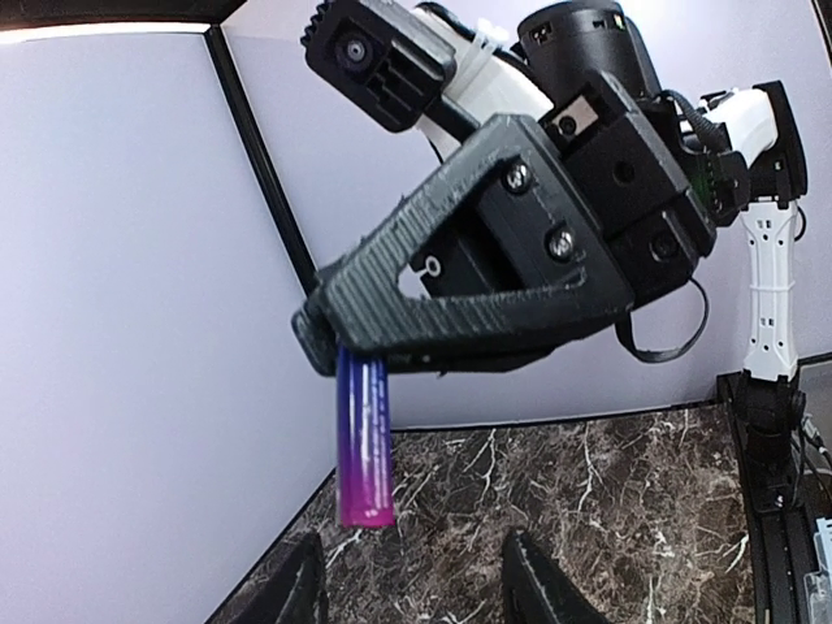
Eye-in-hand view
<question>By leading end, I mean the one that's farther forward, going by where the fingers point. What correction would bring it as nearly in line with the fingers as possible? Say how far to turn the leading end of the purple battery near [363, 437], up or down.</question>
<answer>Turn it 45 degrees down.</answer>
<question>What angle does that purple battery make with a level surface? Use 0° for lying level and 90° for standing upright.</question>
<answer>48 degrees.</answer>
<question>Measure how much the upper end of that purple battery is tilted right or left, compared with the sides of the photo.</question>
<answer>1 degree left.</answer>
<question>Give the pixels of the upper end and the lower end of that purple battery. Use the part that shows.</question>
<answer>[362, 347] and [365, 527]</answer>
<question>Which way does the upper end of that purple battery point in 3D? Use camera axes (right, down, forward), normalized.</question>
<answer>[-0.04, -0.93, 0.36]</answer>
